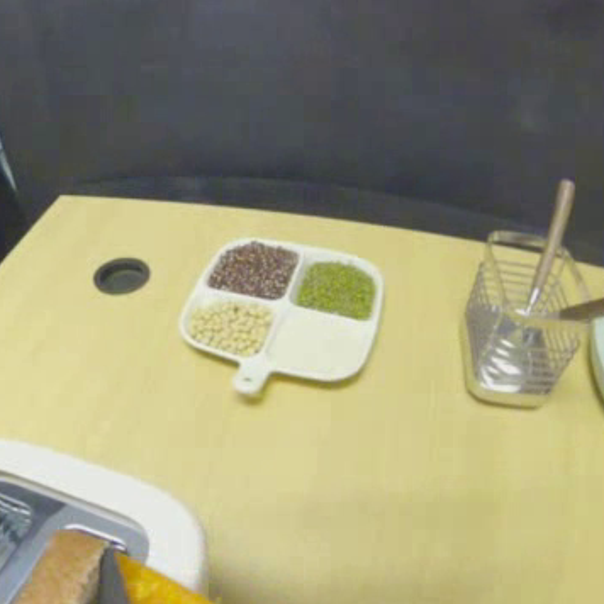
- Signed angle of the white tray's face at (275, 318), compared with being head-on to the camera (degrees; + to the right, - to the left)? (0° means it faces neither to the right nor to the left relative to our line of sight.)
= 4
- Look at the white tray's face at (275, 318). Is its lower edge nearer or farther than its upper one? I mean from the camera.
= nearer
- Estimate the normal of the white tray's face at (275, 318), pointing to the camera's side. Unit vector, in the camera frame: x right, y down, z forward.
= [0.08, -0.70, -0.71]
